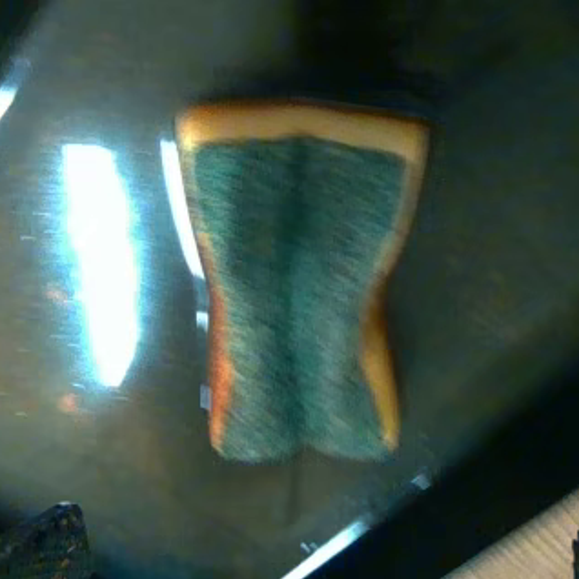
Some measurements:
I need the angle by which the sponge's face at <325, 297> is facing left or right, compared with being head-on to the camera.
right by 5 degrees
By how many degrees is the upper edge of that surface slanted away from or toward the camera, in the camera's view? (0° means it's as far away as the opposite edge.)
toward the camera by 25 degrees
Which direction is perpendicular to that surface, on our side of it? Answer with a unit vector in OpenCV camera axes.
(0.02, 0.42, -0.91)
